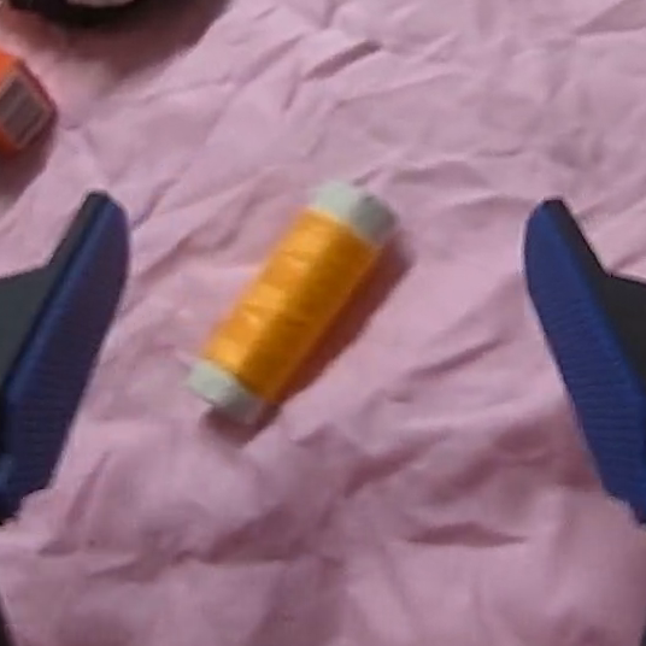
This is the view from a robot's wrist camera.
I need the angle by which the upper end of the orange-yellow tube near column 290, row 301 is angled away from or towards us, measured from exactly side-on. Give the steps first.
Ends: upper column 362, row 189; lower column 217, row 410
Axis, lower to upper (right, down, forward): (0.51, -0.84, 0.18)
Result: 11° away
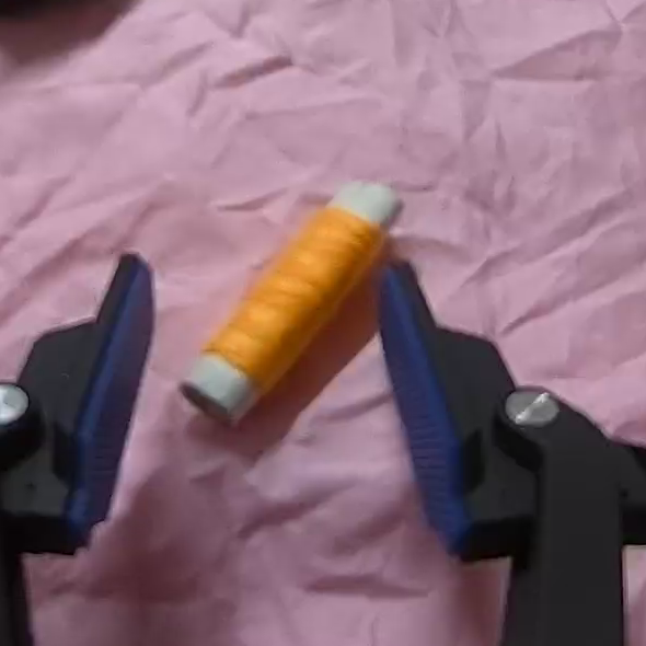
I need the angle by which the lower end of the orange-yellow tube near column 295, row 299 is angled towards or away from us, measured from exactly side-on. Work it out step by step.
Ends: lower column 204, row 411; upper column 383, row 183
Axis, upper to lower (right, down, forward): (-0.55, 0.75, -0.36)
Result: 22° towards
